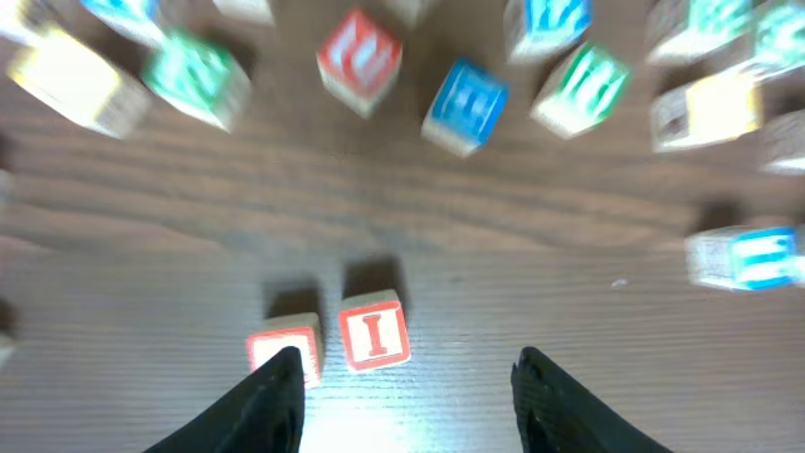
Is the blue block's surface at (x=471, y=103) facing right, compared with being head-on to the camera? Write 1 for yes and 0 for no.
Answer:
1
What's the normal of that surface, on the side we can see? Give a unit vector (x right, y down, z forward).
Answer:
(0.08, 0.01, -1.00)
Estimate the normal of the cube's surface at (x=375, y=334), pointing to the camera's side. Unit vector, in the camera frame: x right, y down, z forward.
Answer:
(0.09, 0.02, -1.00)
